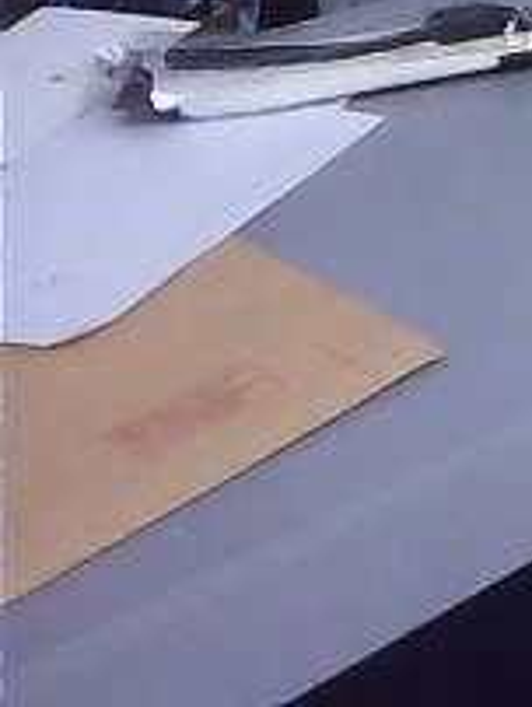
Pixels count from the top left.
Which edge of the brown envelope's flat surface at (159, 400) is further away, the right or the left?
Left
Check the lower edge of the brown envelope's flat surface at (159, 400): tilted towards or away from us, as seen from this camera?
Towards
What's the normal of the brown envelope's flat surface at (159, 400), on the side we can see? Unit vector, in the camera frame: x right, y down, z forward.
(-0.07, -0.81, -0.58)
